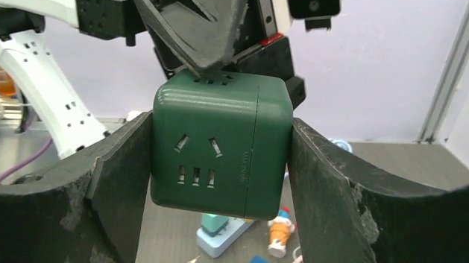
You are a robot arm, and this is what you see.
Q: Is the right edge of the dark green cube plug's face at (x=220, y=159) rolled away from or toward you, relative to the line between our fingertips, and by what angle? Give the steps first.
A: Normal (right, down, forward): [-0.08, 0.28, -0.96]
Line between the fingertips: [1.00, 0.00, 0.02]
Result: 6° toward me.
